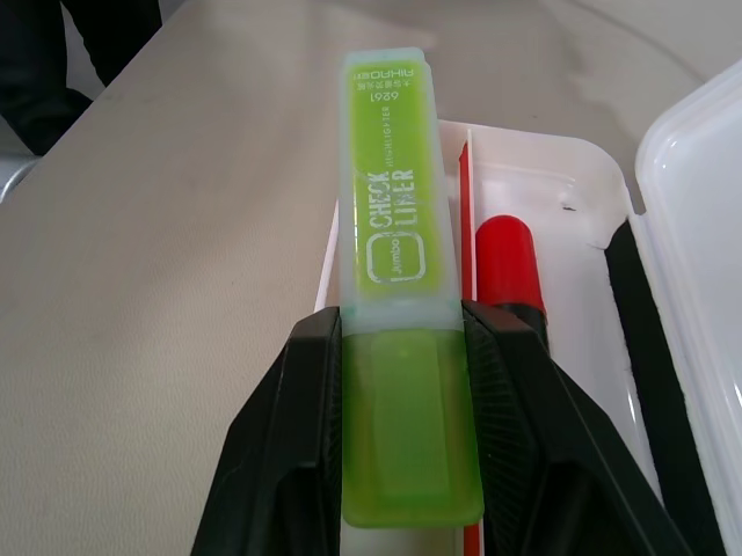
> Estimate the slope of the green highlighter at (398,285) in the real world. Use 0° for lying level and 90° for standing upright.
8°
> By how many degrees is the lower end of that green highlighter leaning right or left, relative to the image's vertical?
4° right
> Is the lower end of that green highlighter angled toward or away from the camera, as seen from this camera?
toward
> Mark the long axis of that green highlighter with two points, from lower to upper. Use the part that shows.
(413,526) and (383,49)
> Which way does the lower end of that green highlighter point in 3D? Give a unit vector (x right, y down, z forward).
[0.03, 0.91, -0.41]
